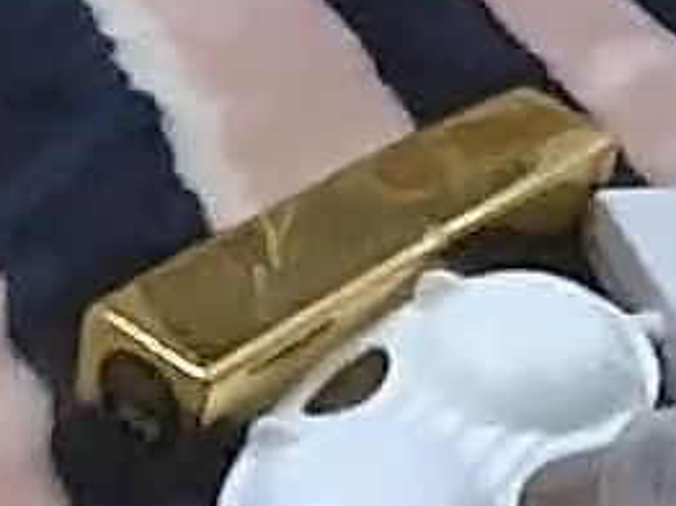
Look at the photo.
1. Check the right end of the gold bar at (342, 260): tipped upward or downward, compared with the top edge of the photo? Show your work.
Ends: right (602, 116); left (87, 413)
Result: Up
